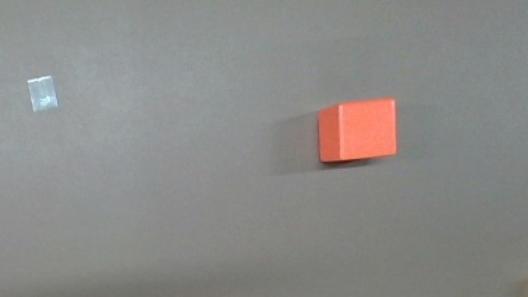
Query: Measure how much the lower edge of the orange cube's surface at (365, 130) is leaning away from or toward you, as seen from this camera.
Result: Toward me by 3 degrees.
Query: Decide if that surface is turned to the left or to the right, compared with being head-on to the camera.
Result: To the right.
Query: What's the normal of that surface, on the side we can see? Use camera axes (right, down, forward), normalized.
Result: x=0.28, y=-0.03, z=-0.96
